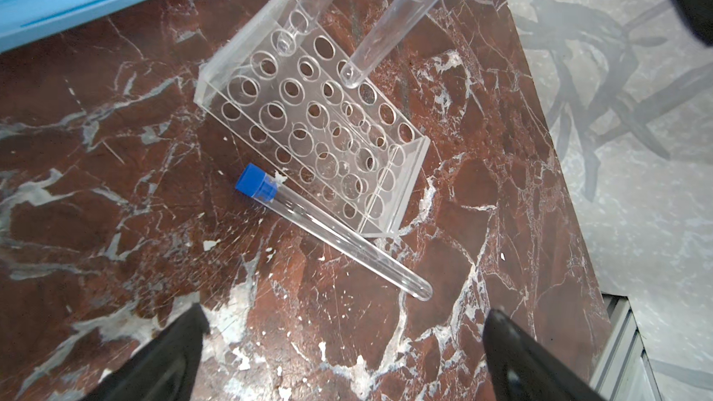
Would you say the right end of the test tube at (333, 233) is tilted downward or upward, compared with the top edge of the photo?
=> Down
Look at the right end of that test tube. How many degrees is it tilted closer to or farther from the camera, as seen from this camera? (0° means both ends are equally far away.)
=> 33 deg farther
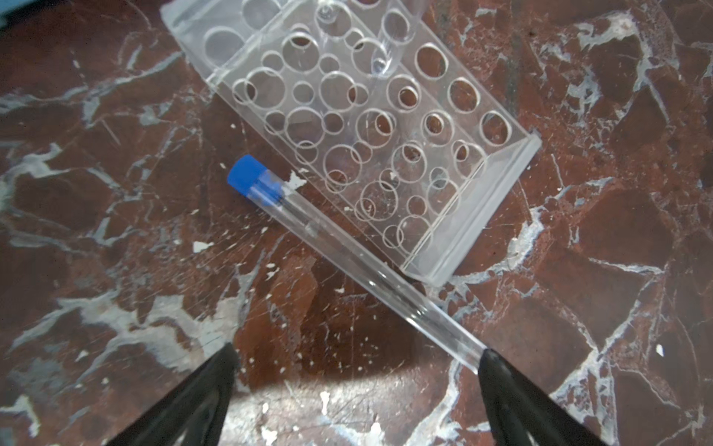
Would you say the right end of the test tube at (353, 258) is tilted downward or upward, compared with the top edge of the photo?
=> Down
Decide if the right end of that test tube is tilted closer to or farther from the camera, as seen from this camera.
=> Farther
